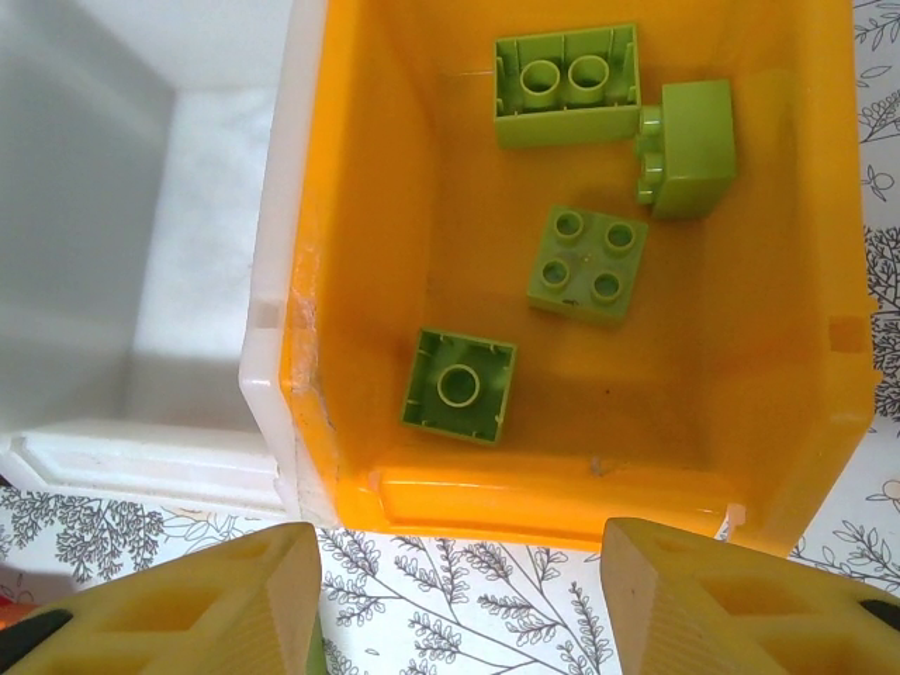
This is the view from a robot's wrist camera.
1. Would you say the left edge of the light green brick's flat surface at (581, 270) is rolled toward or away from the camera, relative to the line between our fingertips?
away
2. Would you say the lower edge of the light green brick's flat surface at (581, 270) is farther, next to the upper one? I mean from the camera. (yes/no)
no
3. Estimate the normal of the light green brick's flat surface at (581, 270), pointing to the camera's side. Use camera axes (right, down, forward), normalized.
x=-0.16, y=-0.09, z=-0.98
